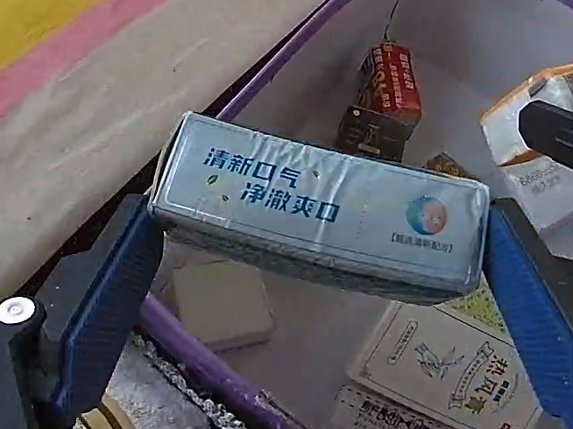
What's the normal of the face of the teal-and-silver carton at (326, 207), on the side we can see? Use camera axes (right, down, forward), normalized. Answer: (-0.01, -0.17, -0.99)
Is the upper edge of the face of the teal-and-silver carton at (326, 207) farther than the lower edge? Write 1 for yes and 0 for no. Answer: 1
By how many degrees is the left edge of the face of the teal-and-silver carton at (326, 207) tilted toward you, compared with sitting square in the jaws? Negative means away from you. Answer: 2
